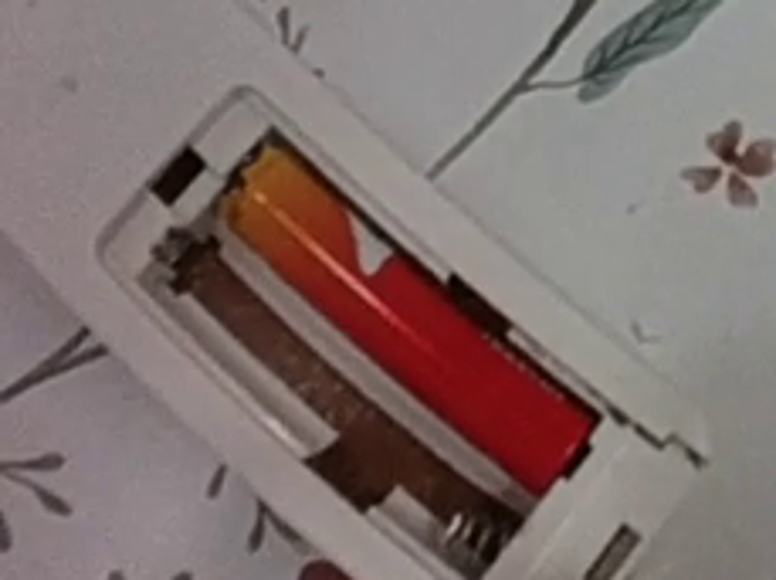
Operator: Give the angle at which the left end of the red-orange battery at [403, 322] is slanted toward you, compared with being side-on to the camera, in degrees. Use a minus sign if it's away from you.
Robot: -8
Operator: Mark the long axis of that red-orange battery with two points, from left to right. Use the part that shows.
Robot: [241, 171] and [573, 463]
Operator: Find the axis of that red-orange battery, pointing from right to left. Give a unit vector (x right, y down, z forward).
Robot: (-0.75, -0.64, 0.16)
